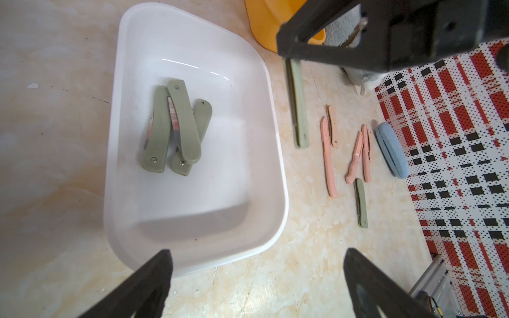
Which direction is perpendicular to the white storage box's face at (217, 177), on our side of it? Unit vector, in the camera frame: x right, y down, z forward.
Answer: x=0.51, y=-0.27, z=-0.82
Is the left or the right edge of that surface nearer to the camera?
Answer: Left
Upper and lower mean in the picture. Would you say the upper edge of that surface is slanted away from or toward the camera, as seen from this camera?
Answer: Away
